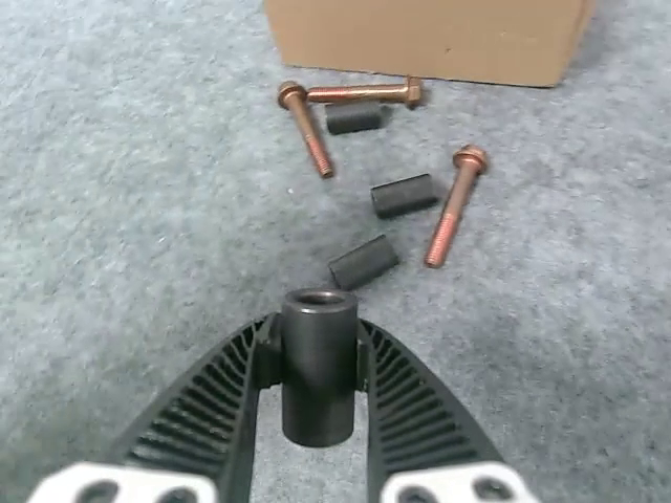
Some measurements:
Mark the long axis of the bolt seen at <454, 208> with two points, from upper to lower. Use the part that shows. <477, 146> and <432, 268>
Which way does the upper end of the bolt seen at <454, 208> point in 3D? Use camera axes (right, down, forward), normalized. x=0.39, y=-0.87, z=0.31
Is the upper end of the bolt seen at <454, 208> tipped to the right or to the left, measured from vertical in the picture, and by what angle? 21 deg right
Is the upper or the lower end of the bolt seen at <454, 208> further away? Upper
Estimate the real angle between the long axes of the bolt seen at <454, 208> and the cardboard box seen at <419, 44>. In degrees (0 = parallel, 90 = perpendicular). 84 deg
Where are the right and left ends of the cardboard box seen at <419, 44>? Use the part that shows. <583, 54> and <265, 35>
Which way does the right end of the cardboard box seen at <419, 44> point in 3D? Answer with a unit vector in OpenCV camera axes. x=0.93, y=0.19, z=-0.32
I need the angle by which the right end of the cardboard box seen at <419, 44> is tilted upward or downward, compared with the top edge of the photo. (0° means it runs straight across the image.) 3 deg down
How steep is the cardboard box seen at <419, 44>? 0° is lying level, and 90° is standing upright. 4 deg
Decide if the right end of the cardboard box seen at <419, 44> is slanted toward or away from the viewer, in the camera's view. Toward
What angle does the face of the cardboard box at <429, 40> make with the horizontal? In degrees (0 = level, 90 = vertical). 88 deg
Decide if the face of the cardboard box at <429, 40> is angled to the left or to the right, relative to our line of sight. Left
